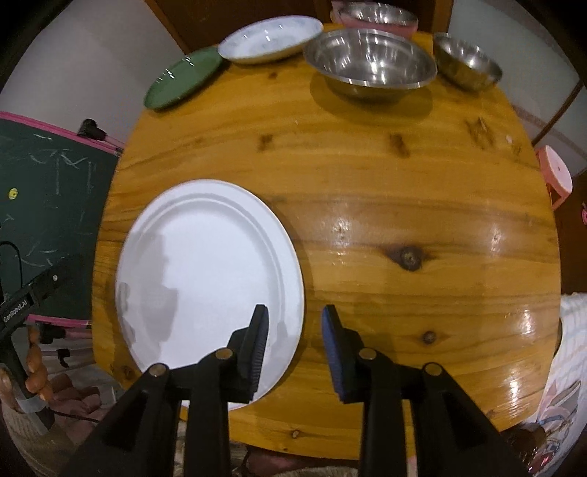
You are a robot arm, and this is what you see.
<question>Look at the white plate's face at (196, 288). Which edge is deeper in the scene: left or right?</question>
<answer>Left.</answer>
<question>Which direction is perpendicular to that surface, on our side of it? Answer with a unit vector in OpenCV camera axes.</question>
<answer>[-0.18, -0.21, -0.96]</answer>
